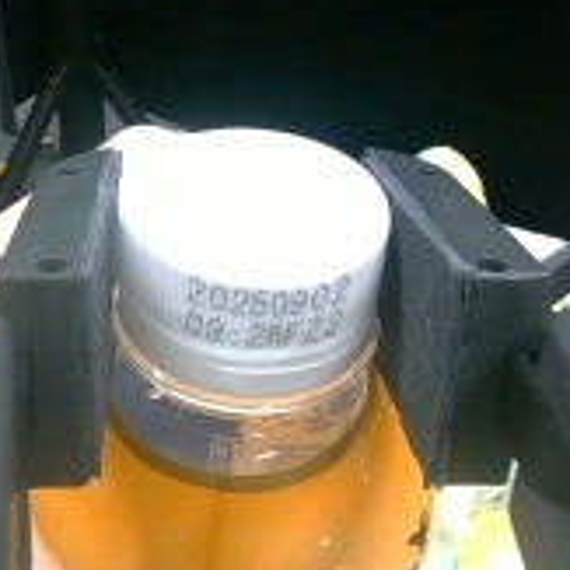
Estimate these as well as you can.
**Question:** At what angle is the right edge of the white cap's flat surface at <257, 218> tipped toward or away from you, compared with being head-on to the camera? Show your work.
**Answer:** Normal (right, down, forward): x=0.10, y=-0.74, z=-0.66
Result: 7 degrees away

